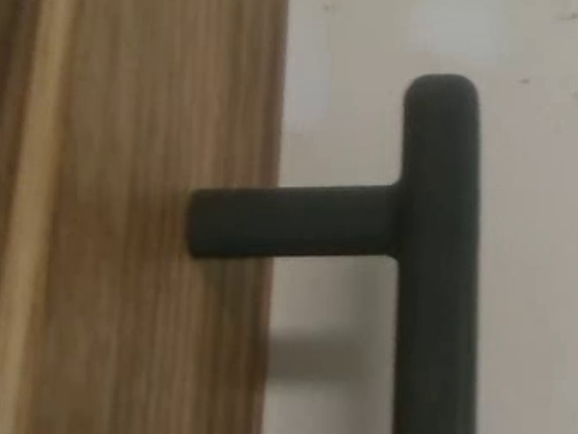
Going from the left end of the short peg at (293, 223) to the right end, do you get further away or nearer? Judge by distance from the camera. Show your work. Ends: right (398, 218); left (185, 229)
Axis, left to right (right, down, forward): [0.96, -0.06, -0.28]
Result: nearer
